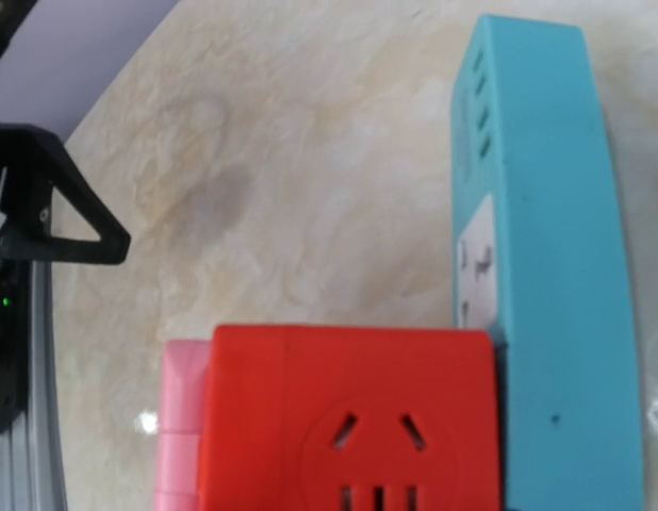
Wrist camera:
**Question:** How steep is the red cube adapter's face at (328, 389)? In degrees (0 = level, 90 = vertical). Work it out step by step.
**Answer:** Normal (right, down, forward): (0.04, -0.33, -0.94)
Up: (-0.62, -0.34, -0.71)
Result: 41 degrees

